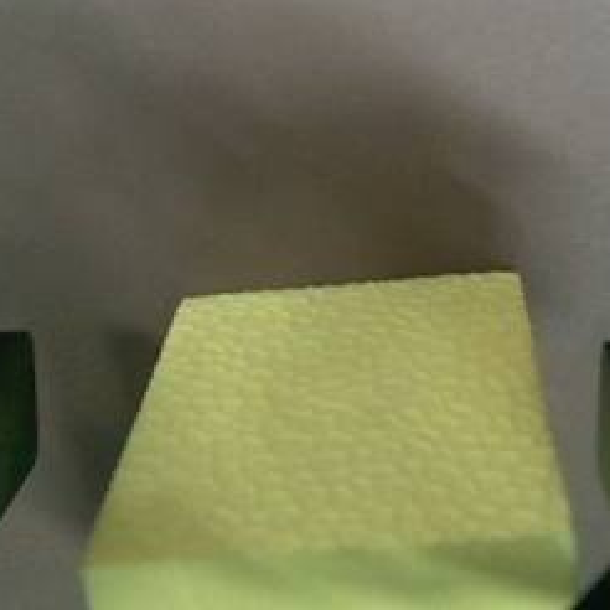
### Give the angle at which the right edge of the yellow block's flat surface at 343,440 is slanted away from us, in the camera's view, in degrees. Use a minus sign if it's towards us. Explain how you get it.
Normal (right, down, forward): [-0.12, -0.85, -0.52]
Result: -10

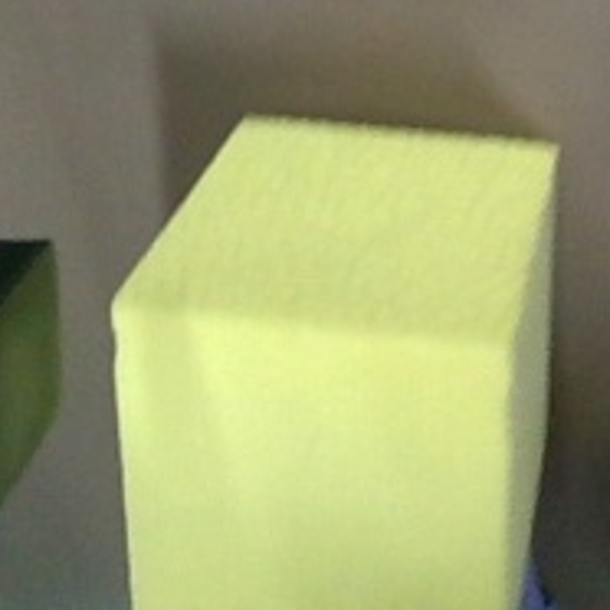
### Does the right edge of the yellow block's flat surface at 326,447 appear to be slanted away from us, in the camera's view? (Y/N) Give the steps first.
Normal (right, down, forward): [-0.24, 0.53, -0.81]
Result: N

